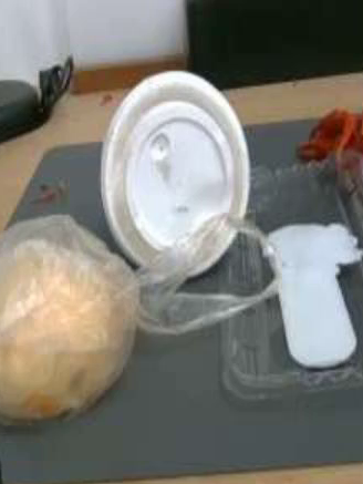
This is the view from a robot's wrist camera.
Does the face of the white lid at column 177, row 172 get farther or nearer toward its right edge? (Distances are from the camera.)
Farther
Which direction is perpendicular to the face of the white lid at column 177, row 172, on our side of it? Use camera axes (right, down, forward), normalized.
x=0.18, y=0.06, z=-0.98
